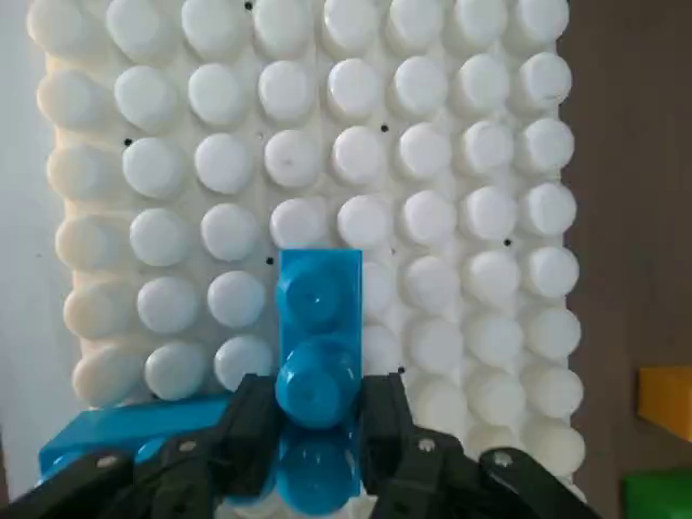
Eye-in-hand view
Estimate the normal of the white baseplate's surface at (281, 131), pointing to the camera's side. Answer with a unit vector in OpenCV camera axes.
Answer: [0.09, 0.05, -0.99]
